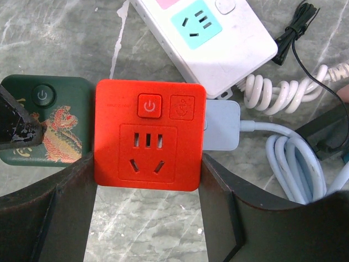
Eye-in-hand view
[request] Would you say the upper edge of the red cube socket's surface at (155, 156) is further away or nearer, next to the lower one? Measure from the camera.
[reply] nearer
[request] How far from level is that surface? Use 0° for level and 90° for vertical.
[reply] 7°
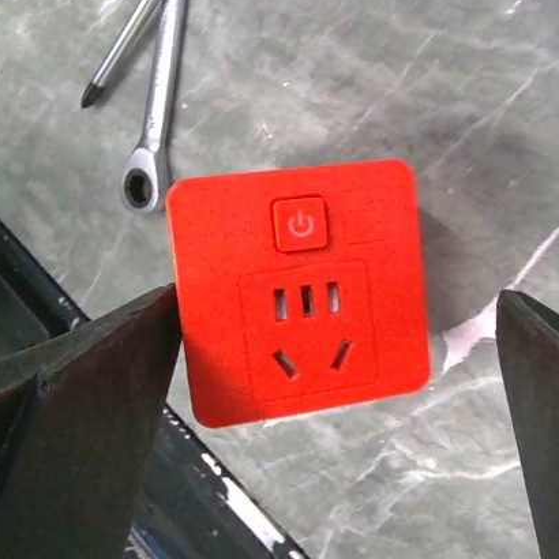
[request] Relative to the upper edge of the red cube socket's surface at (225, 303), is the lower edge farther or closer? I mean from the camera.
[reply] farther
